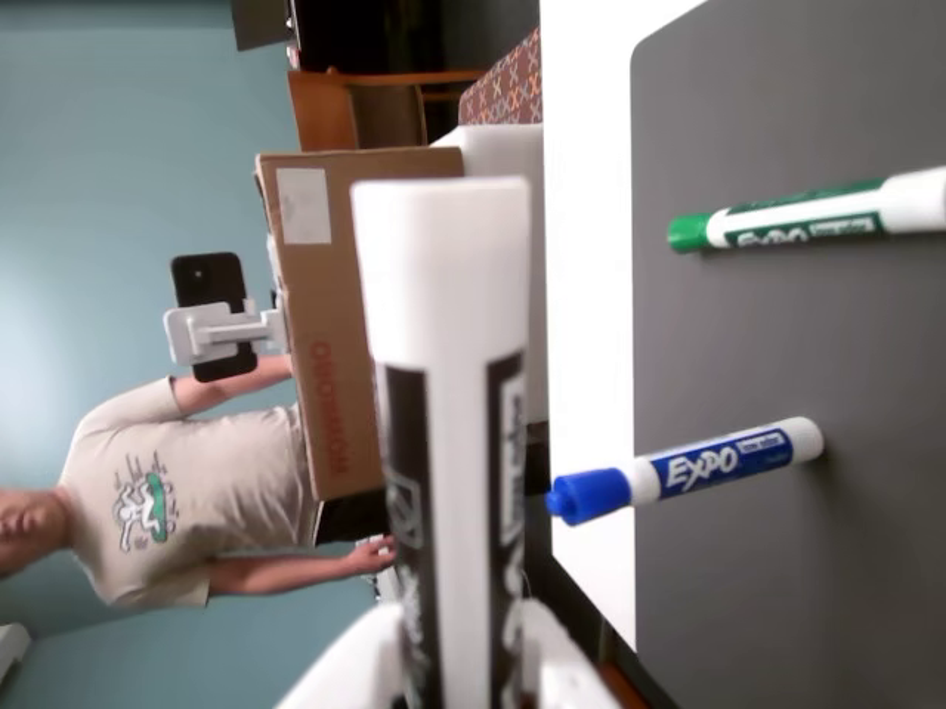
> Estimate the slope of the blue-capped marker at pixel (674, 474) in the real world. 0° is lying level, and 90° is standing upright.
89°.
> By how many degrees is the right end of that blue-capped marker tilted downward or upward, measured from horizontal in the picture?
Upward by 15°.
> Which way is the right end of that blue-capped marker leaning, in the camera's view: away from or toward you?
Away from me.
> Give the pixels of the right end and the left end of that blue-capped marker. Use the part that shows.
(821, 433) and (547, 508)
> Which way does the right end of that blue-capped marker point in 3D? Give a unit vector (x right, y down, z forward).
[0.94, -0.15, 0.32]
